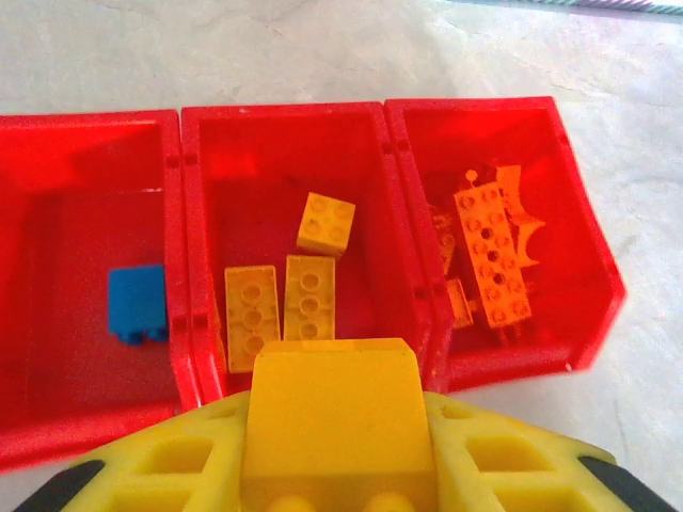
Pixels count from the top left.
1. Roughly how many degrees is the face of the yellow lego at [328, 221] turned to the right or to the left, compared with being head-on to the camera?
Right by 7°
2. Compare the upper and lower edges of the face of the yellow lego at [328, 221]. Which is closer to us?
Lower
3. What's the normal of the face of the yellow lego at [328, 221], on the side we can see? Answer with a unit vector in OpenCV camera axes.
[0.14, -0.27, -0.95]
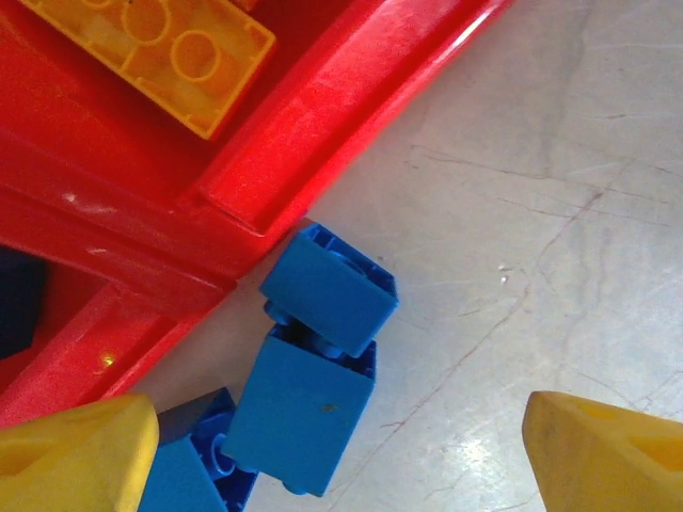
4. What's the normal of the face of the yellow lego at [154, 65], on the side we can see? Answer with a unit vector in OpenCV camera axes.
[-0.09, 0.16, -0.98]
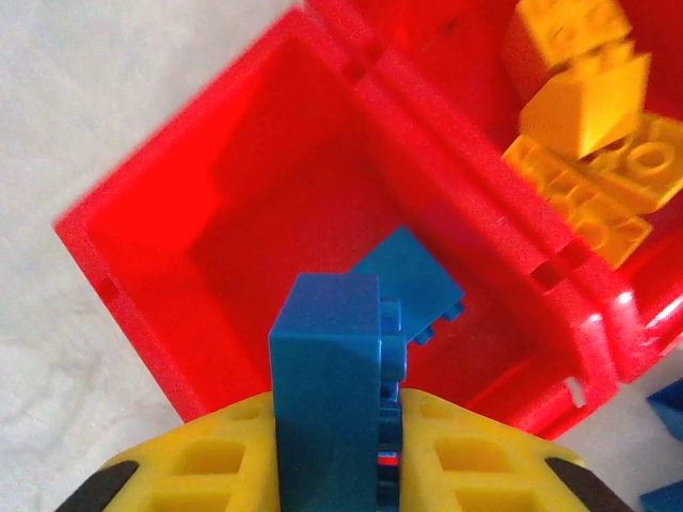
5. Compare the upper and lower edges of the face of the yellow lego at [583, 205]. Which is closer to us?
Lower
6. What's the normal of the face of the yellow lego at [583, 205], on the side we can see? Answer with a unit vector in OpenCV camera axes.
[-0.16, -0.11, -0.98]
